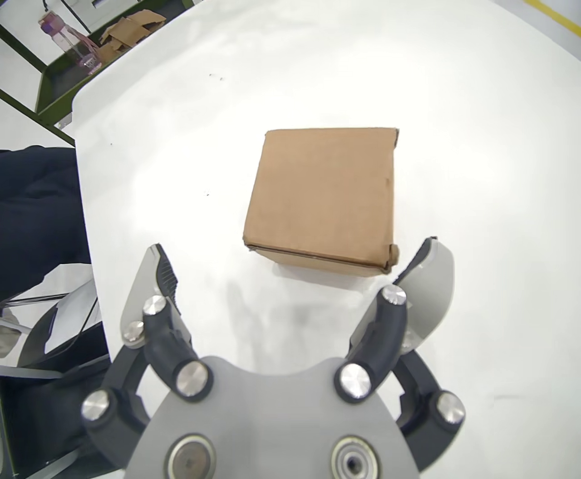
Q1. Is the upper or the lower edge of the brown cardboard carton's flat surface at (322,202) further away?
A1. upper

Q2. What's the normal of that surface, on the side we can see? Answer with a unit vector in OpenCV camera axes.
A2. x=-0.21, y=-0.21, z=-0.95

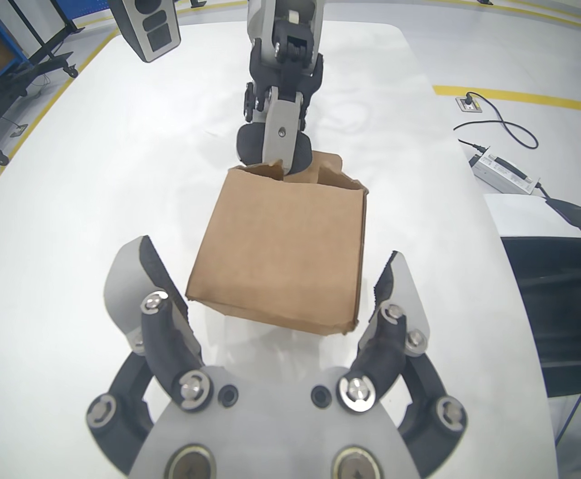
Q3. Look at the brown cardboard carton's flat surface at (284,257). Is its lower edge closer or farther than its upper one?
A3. closer

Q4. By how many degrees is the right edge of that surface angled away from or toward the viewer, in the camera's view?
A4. 0°

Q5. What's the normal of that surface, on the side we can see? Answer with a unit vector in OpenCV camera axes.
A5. x=0.02, y=-0.39, z=-0.92

